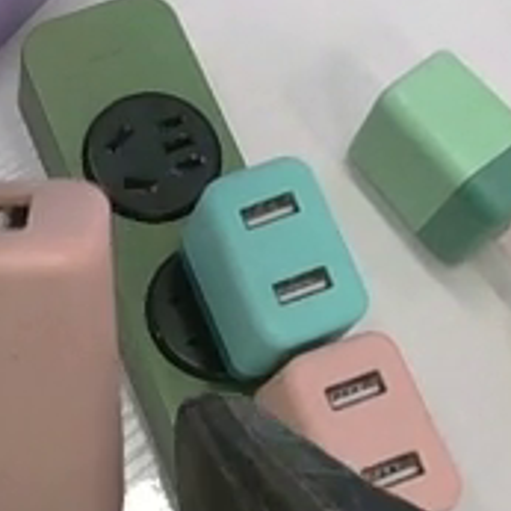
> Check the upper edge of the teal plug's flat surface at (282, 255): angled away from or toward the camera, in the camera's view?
away from the camera
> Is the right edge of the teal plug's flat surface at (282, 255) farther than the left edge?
yes
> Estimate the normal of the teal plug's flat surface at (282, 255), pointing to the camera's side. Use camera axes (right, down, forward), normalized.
[0.19, -0.27, -0.94]
